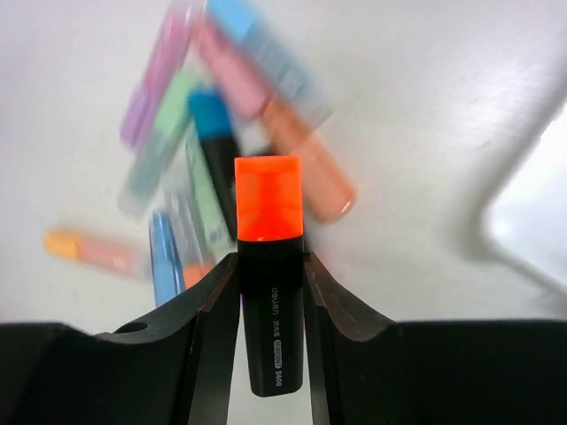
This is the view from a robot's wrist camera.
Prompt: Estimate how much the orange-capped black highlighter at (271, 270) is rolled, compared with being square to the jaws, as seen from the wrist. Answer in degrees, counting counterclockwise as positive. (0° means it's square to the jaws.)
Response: 1

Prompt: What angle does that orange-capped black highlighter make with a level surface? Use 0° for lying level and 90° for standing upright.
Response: 8 degrees

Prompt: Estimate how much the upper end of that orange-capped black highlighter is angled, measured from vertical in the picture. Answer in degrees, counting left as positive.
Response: 2

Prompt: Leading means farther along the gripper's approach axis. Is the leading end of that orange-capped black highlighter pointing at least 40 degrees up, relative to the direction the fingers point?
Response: yes

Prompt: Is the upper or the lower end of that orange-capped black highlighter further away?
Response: the lower end

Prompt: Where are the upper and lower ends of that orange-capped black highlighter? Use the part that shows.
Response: (266, 157) and (276, 395)

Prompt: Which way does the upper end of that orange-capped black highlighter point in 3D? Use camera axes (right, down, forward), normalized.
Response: x=-0.03, y=-0.99, z=-0.16

